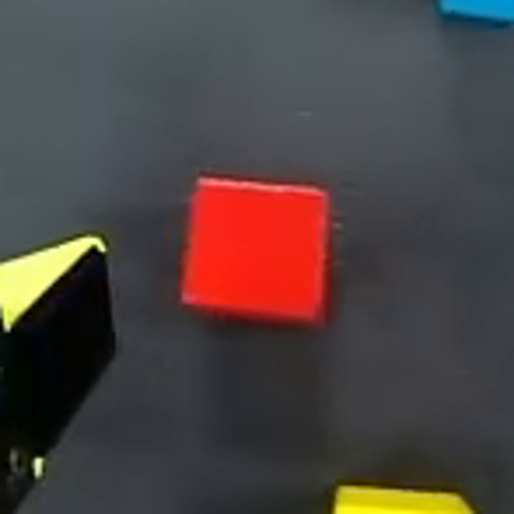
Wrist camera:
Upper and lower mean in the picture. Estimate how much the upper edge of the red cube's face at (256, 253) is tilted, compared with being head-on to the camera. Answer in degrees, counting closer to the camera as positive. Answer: -8
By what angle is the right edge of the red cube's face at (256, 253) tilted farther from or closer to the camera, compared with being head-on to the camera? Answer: 7° closer to the camera
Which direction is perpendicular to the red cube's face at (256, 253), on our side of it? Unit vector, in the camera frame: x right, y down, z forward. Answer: (-0.13, -0.14, -0.98)
